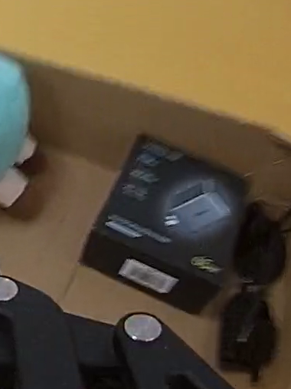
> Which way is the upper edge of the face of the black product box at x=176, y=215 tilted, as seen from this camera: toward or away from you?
Away.
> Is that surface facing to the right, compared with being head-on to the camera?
Yep.
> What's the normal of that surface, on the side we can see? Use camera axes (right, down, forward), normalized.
(0.28, -0.57, -0.77)
